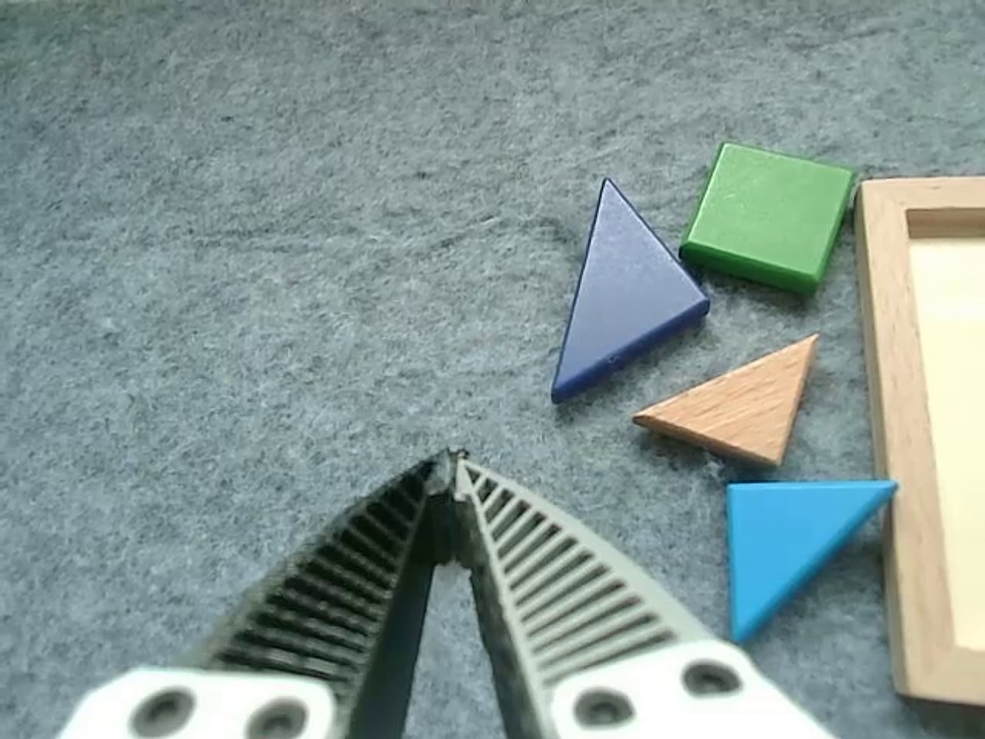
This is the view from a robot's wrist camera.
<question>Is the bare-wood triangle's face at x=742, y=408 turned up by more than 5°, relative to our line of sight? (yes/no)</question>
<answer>yes</answer>
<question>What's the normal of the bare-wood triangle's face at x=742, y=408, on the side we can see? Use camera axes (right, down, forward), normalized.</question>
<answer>(-0.19, -0.36, -0.91)</answer>
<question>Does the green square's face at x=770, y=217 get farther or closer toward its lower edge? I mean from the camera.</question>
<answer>closer</answer>
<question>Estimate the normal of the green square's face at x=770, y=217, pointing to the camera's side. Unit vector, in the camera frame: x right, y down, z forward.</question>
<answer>(-0.19, -0.36, -0.91)</answer>
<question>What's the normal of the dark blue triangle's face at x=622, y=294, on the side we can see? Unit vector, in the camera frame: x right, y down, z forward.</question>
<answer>(-0.18, -0.36, -0.92)</answer>
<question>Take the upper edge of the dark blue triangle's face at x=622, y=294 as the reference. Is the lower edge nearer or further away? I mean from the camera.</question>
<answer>nearer</answer>
